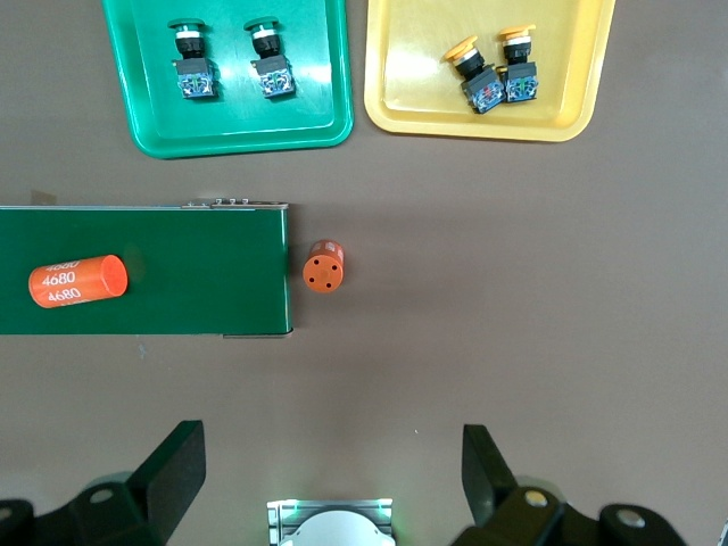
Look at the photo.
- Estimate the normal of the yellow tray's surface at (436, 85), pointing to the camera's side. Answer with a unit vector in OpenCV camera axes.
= x=0.03, y=0.29, z=-0.96
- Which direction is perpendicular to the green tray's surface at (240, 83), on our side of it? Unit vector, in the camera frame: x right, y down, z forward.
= x=0.03, y=0.29, z=-0.96
